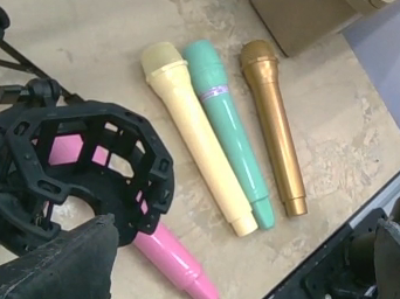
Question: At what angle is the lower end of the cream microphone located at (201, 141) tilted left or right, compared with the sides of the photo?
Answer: 27 deg right

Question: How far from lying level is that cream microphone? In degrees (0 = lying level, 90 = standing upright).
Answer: 4 deg

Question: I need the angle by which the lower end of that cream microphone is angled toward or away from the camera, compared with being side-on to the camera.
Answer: 2 deg toward

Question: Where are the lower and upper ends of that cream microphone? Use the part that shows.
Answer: (249, 233) and (152, 45)

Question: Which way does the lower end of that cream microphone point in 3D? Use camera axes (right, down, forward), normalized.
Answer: x=0.45, y=0.89, z=-0.02

